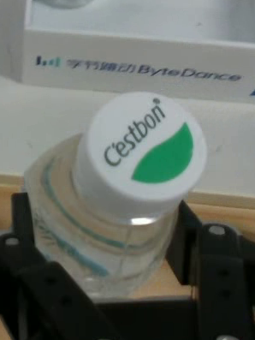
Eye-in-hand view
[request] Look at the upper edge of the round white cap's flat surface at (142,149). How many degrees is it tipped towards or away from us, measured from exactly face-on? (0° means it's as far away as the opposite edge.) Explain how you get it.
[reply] Normal (right, down, forward): (0.21, -0.35, -0.91)
Result: away from us by 23°
